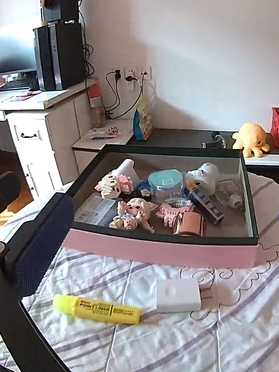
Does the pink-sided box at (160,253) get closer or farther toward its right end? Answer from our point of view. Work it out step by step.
Ends: right (258,257); left (63,236)
Axis, left to right (right, down, forward): (0.96, 0.08, -0.26)
Result: Closer.
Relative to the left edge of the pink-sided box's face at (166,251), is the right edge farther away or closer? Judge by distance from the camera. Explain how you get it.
Normal (right, down, forward): (-0.26, 0.56, -0.79)
Result: Closer.
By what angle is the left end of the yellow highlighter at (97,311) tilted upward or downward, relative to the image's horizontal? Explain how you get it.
Ends: left (52,301); right (142,317)
Result: 10° upward.
